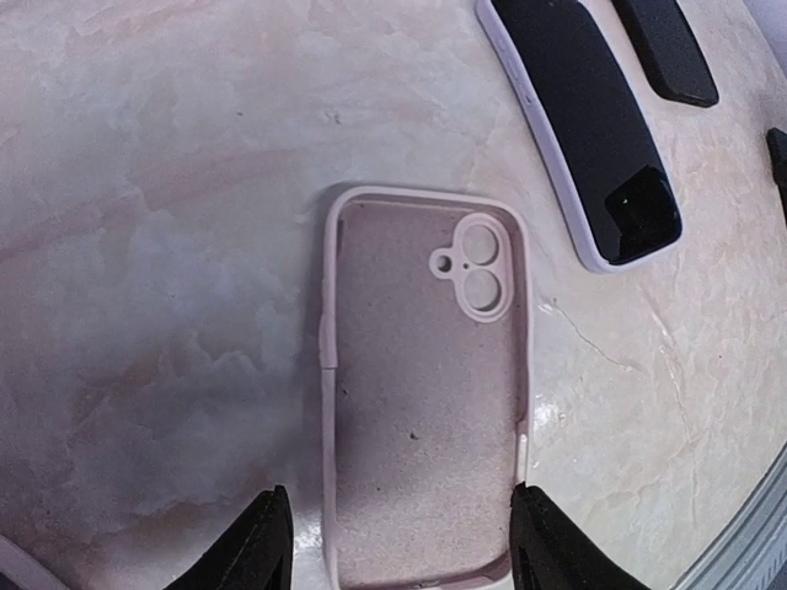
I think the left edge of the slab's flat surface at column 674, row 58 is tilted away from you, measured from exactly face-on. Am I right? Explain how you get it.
Normal (right, down, forward): [0.26, -0.09, -0.96]
Result: Nope.
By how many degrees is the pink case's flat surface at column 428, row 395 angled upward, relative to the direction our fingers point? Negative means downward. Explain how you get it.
Normal (right, down, forward): [0.27, -0.11, -0.96]
Fingers: [0.00, -0.44, 0.90]
Result: 32
